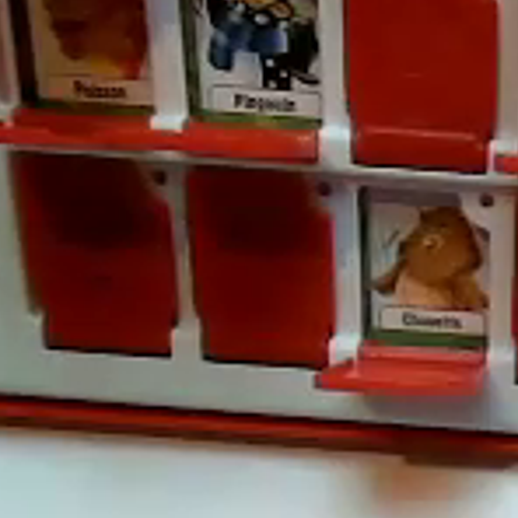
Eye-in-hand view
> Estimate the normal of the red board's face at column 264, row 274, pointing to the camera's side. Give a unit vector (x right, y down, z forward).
[-0.27, 0.19, -0.94]
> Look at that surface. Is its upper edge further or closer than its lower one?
Closer.
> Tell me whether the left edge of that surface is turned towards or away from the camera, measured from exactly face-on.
Away.
